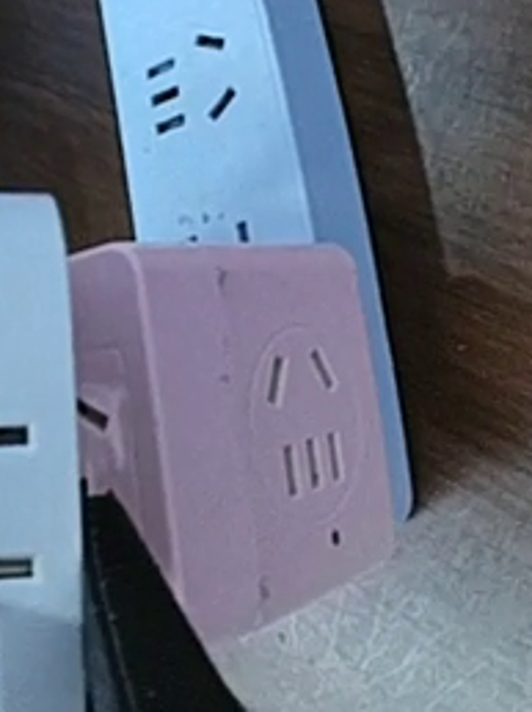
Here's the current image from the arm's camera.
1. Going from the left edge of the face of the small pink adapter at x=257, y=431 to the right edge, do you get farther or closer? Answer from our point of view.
farther
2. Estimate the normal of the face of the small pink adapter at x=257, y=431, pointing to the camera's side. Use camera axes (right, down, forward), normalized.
[0.80, -0.13, -0.59]
